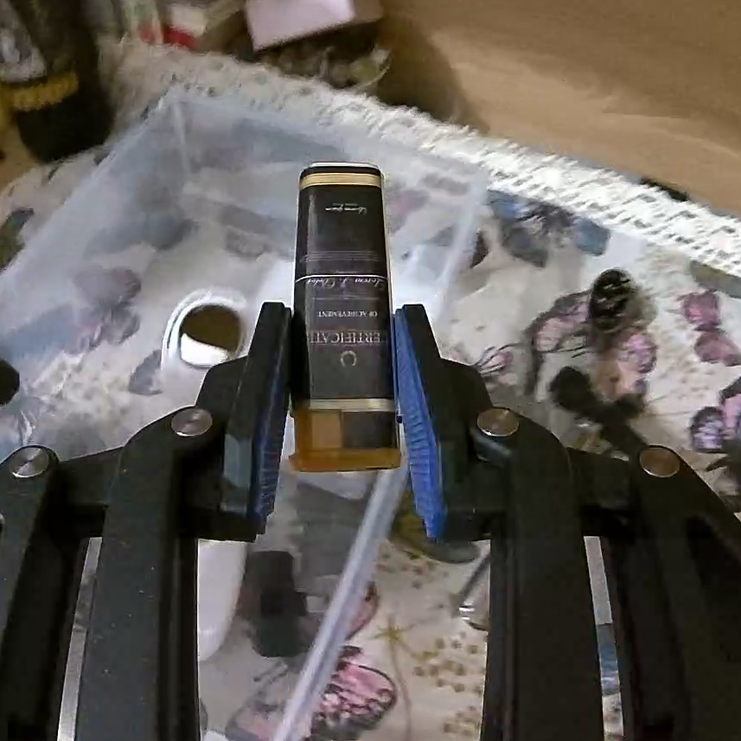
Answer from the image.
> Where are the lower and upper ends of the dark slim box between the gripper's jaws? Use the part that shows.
x=345, y=472 and x=337, y=163
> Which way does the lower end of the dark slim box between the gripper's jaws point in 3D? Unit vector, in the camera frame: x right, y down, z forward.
(0.04, 0.97, -0.26)
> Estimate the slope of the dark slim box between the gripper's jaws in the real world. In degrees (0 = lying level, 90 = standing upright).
12 degrees.
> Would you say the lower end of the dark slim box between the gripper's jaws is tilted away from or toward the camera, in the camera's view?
Toward.
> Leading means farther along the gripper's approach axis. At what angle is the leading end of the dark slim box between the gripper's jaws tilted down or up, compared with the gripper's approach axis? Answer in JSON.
{"direction": "up", "degrees": 41}
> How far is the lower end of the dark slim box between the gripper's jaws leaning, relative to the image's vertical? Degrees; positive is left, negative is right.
-1
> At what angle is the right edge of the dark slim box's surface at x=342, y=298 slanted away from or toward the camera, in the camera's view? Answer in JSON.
{"direction": "away", "degrees": 1}
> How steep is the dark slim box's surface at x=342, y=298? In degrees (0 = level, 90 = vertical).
12 degrees.
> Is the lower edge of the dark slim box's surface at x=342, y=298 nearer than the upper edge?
Yes.
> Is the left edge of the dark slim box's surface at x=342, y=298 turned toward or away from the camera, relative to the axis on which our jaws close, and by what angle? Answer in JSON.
{"direction": "none", "degrees": 0}
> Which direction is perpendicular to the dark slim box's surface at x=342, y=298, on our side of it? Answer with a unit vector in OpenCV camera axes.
(0.06, -0.27, -0.96)
